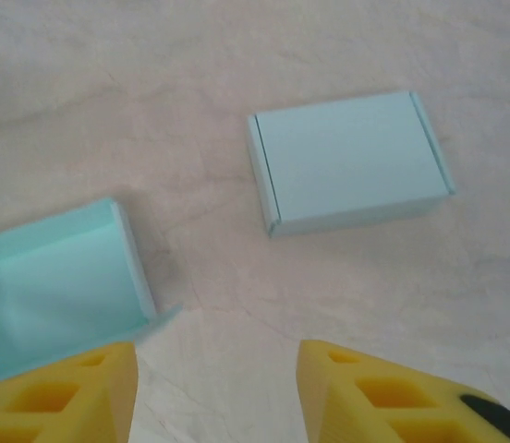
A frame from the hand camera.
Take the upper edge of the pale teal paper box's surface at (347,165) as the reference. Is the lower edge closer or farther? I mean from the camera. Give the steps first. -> Normal (right, down, forward): [0.09, -0.29, -0.95]
Result: closer
